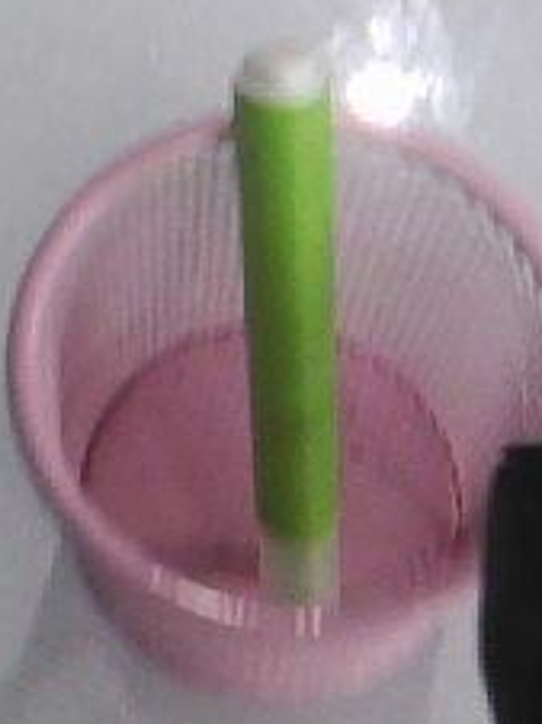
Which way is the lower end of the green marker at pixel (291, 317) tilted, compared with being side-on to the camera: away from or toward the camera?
away from the camera

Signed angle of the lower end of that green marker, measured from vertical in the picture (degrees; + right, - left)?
2

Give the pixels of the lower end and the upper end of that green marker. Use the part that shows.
(302, 604) and (282, 43)

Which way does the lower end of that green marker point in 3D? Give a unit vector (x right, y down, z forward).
(0.03, 0.72, 0.69)

